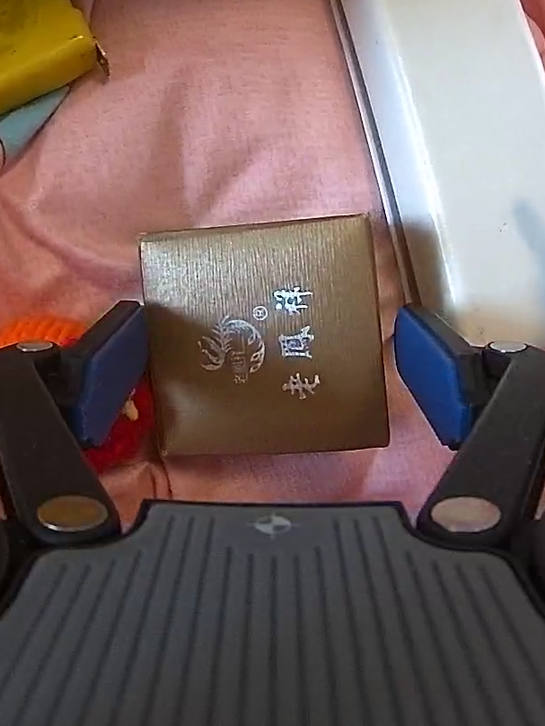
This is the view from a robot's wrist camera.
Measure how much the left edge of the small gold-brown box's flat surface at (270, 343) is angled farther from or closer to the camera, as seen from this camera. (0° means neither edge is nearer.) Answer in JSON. {"direction": "farther", "degrees": 4}
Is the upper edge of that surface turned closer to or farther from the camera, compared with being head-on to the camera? Closer
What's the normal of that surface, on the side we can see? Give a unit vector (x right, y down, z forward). (-0.07, 0.18, -0.98)
